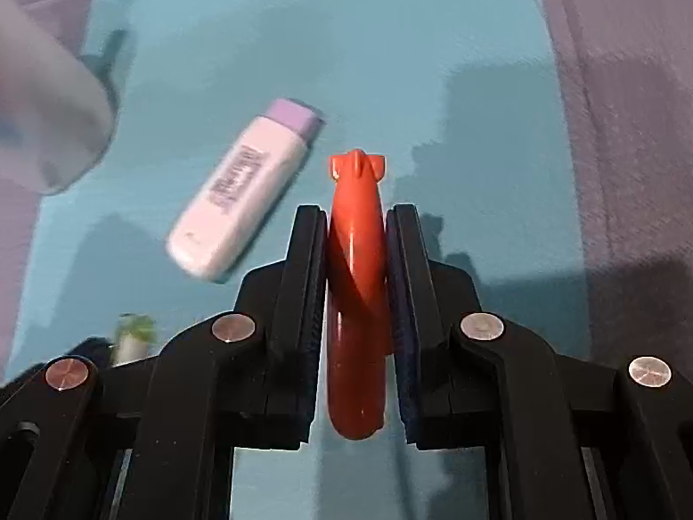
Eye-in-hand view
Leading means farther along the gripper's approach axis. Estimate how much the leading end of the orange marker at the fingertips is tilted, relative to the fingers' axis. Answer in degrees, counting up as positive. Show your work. Ends: upper [354, 150]; lower [359, 439]
Axis, lower to upper (right, down, forward): (-0.01, -1.00, 0.00)
Fingers: (0.02, -0.55, 0.83)
Result: 56
